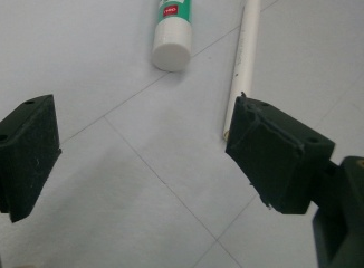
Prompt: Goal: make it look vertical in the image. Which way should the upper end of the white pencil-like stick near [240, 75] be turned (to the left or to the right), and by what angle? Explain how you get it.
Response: Ends: upper [257, 0]; lower [225, 140]
Result: Turn it 13° left

